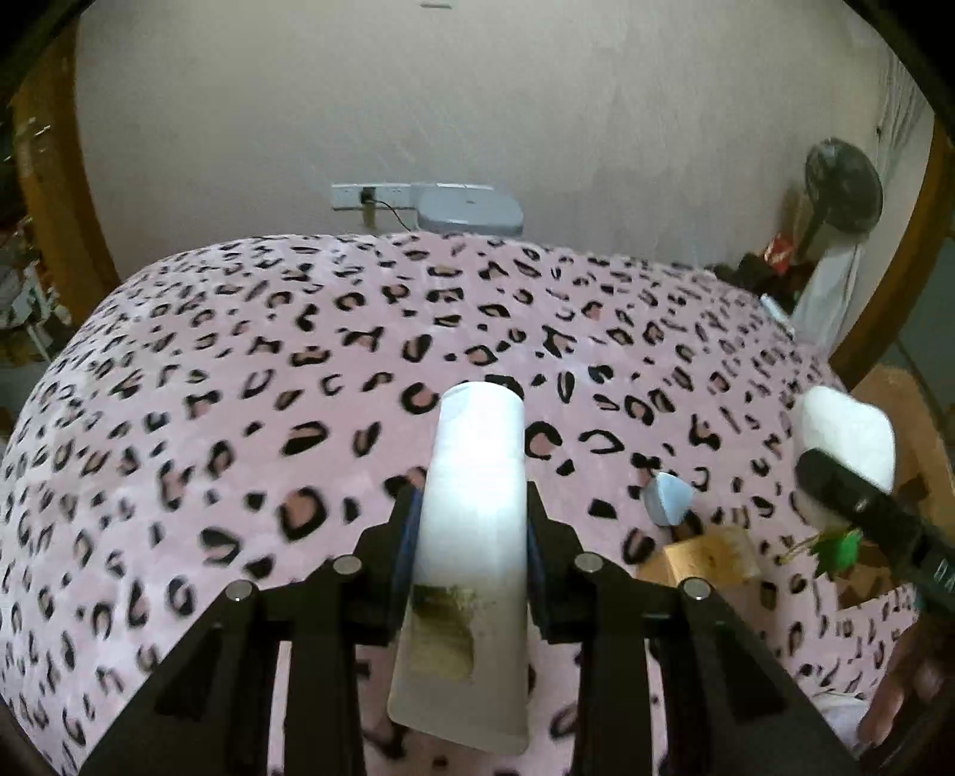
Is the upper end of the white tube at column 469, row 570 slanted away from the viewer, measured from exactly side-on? Yes
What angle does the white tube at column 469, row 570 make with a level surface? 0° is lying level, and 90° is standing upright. 2 deg
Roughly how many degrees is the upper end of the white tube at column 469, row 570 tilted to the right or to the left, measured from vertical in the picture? To the right by 5 deg
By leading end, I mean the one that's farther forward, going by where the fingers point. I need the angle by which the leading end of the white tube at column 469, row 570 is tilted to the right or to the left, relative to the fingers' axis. To the right by 6 deg
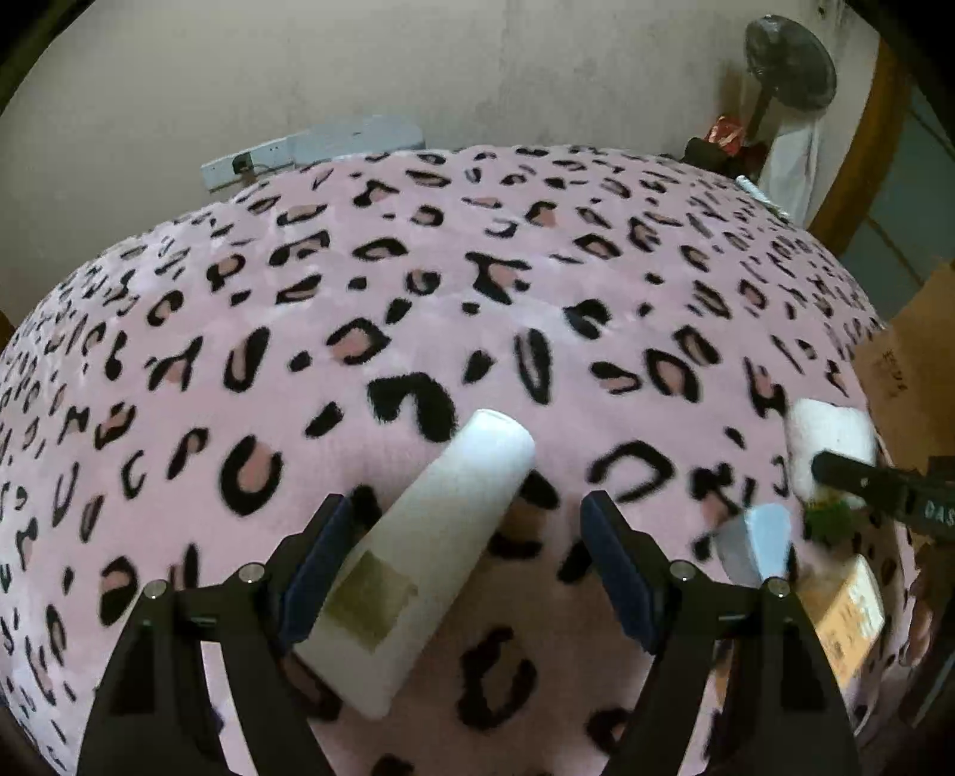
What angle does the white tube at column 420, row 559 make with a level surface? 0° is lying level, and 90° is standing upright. 4 deg
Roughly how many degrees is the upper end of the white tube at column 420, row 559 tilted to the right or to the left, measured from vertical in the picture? To the right by 32 deg
